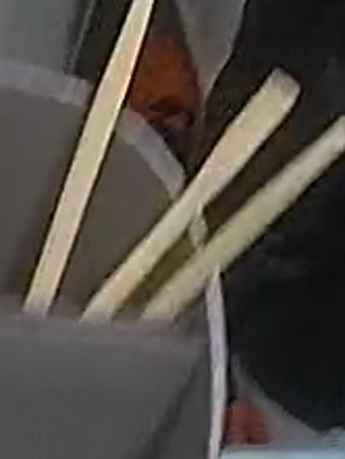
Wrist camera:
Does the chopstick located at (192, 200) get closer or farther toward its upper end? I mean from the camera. closer
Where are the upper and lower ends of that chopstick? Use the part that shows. (293, 80) and (90, 321)
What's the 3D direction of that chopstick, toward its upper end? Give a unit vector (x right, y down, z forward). [0.60, -0.72, -0.35]
